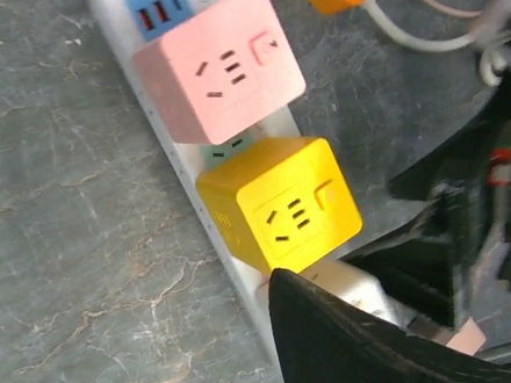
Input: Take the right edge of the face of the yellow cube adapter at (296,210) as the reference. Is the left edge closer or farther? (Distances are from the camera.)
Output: closer
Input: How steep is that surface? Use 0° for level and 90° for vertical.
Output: 2 degrees
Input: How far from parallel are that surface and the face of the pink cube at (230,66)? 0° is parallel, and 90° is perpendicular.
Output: 1 degree
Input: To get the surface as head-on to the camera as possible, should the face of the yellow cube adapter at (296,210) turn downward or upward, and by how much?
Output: turn it up by 9 degrees
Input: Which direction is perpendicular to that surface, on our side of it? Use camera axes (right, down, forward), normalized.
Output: [0.44, 0.10, -0.89]
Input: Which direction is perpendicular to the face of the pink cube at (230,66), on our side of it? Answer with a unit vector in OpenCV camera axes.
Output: [0.45, 0.11, -0.89]
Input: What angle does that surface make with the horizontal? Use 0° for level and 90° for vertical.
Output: 1 degree
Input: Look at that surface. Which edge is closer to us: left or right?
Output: left
